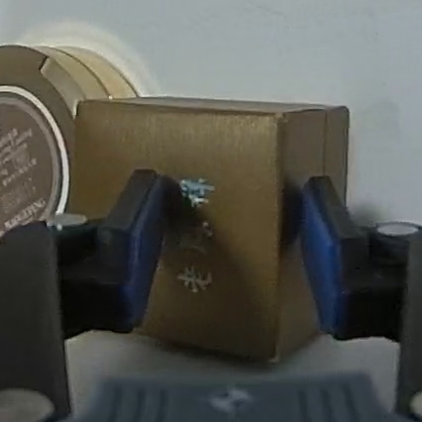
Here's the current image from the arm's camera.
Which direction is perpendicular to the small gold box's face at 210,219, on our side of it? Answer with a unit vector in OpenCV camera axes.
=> x=-0.48, y=0.12, z=-0.87
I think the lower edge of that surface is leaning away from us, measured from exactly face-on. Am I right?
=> Yes
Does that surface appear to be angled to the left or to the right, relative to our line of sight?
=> Left
